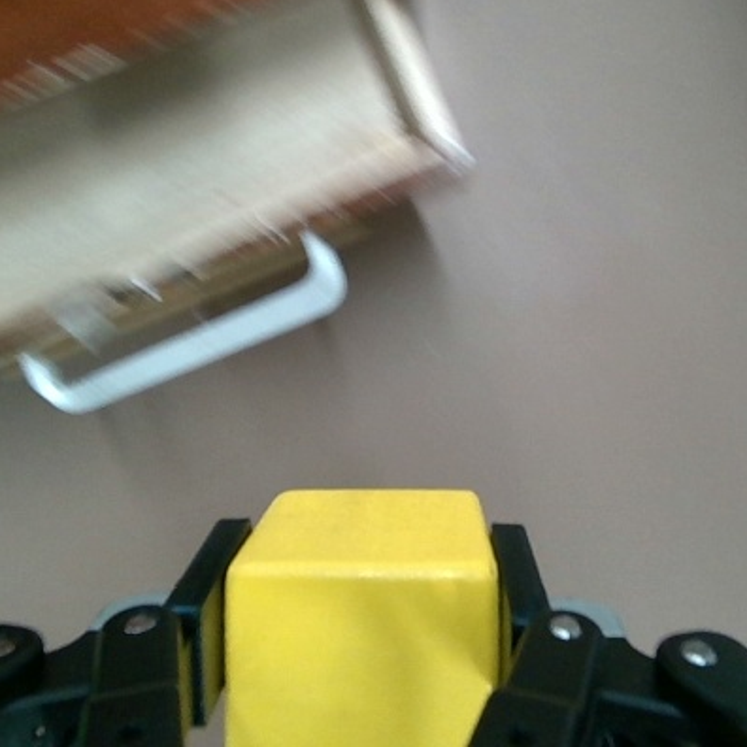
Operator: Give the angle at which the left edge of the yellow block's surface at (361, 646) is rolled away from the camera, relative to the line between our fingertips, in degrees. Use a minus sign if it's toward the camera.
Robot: -1
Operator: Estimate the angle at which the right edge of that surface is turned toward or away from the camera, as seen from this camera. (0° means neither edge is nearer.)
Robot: 3 degrees toward
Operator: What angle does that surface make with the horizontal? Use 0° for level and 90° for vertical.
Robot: 2 degrees
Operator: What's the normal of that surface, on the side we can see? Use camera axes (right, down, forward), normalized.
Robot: x=-0.04, y=0.06, z=-1.00
